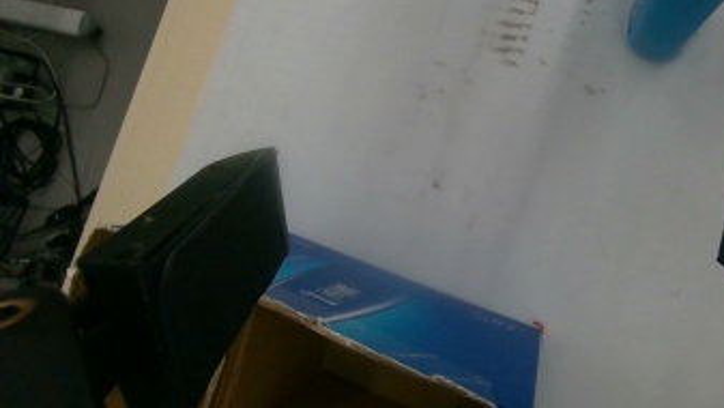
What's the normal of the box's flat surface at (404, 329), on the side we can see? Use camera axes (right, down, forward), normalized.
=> (0.32, -0.94, -0.12)
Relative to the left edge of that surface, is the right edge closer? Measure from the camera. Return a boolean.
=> false
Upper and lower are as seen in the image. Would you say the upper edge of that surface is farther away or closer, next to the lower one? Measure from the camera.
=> farther away
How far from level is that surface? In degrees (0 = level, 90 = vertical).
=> 89°
